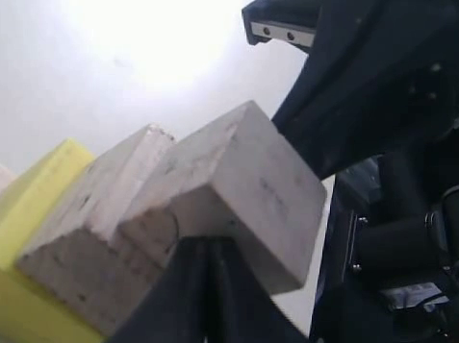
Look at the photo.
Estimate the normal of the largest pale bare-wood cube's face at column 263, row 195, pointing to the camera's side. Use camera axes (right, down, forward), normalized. [0.70, -0.35, -0.62]
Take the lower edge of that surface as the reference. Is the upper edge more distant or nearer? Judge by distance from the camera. more distant
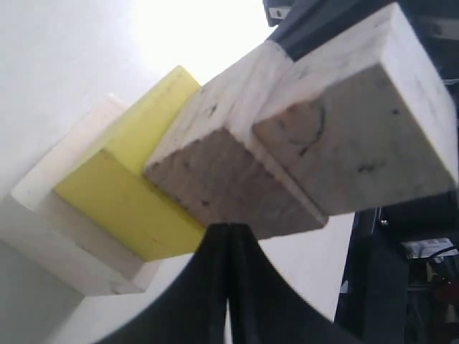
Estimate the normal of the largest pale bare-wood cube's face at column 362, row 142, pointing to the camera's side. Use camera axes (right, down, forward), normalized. [-0.35, 0.69, -0.63]
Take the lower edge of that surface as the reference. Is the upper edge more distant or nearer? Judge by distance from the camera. nearer
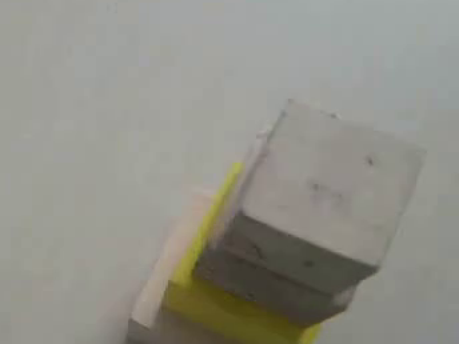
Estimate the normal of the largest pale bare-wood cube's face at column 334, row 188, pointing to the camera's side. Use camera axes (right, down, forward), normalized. [0.19, -0.37, -0.91]
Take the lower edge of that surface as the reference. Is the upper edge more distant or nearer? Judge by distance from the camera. more distant
